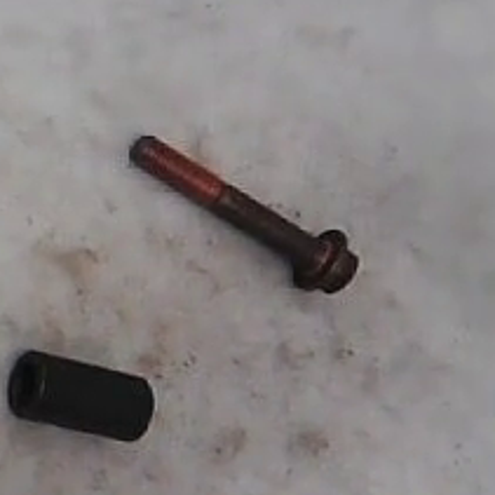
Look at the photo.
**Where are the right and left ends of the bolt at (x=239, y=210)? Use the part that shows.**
(x=350, y=280) and (x=134, y=143)

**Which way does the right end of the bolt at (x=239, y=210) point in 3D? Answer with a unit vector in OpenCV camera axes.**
(0.75, 0.51, 0.42)

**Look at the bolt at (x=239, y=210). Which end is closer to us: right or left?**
left

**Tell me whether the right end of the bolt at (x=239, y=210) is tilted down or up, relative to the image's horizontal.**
down

